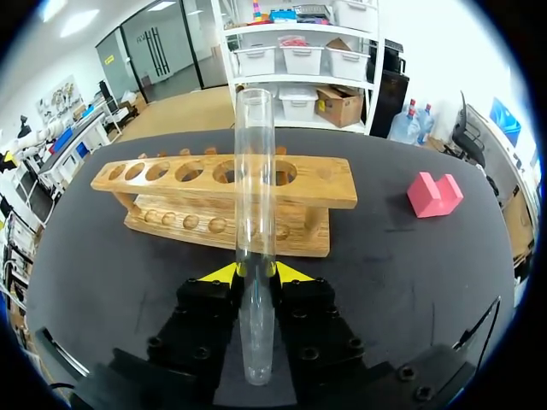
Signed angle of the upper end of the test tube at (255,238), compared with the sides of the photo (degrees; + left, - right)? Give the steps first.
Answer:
Ends: upper (254,89); lower (260,384)
Result: 1
